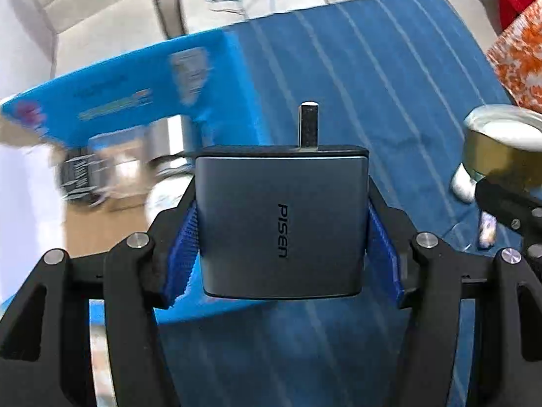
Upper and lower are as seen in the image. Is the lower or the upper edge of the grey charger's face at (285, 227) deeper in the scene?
the lower edge

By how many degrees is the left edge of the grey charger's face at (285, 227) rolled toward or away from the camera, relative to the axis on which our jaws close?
1° away from the camera

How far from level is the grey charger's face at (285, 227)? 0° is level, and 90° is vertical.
19°

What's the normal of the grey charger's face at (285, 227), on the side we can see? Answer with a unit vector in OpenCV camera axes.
[-0.03, 0.23, -0.97]

